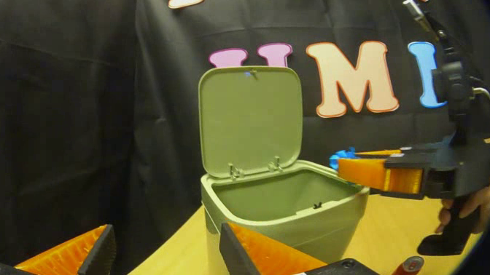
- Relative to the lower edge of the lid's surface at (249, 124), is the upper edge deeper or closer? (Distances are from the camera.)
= Closer.
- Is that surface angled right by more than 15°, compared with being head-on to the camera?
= Yes.
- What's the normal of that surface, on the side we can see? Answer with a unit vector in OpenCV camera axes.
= x=0.38, y=0.23, z=-0.90
